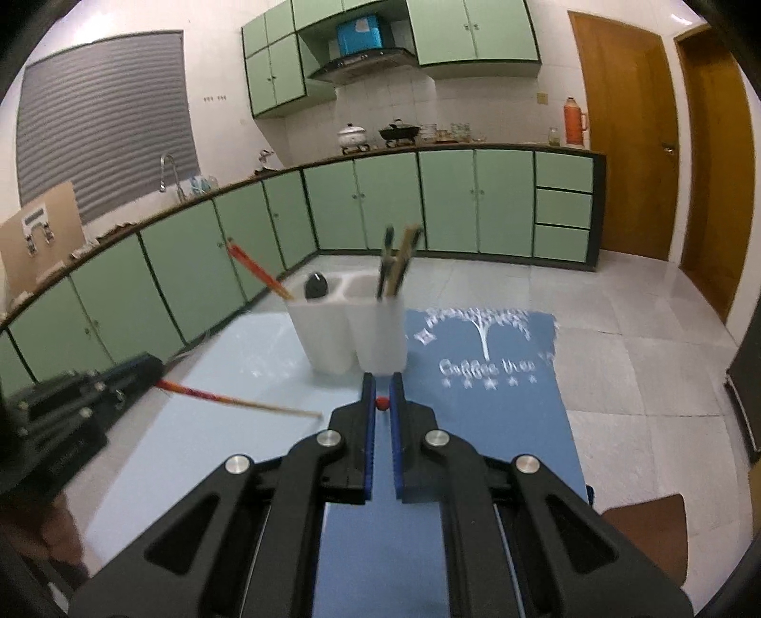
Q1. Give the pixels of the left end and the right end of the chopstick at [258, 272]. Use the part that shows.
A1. [225, 242] and [293, 301]

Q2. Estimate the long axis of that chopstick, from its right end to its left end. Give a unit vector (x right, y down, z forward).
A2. [-0.53, -0.56, -0.64]

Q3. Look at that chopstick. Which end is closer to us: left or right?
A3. Left.

